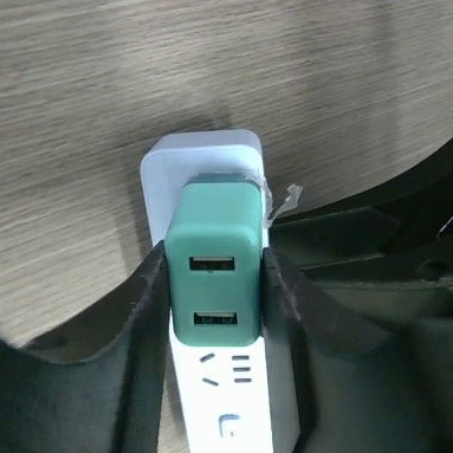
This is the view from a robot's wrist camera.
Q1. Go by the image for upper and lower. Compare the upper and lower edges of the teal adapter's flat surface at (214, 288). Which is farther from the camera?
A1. lower

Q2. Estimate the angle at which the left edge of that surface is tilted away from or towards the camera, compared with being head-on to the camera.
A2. 6° away

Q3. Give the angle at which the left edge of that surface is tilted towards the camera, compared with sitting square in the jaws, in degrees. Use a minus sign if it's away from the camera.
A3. -4

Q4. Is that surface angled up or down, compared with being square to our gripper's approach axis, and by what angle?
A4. 29° up

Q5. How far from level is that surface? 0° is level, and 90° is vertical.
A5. 33°

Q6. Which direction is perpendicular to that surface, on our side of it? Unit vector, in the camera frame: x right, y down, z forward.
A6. [-0.07, 0.43, -0.90]

